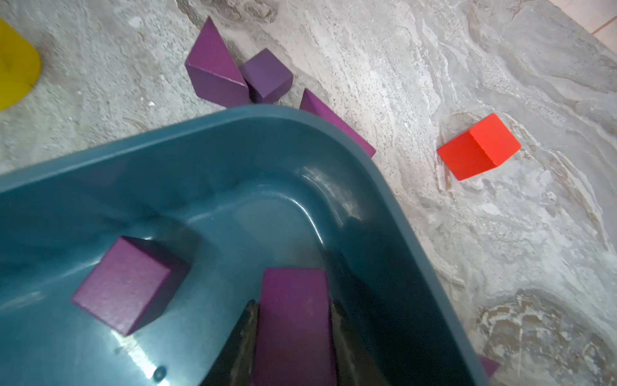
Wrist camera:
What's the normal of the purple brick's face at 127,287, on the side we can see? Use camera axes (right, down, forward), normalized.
[0.20, -0.27, -0.94]
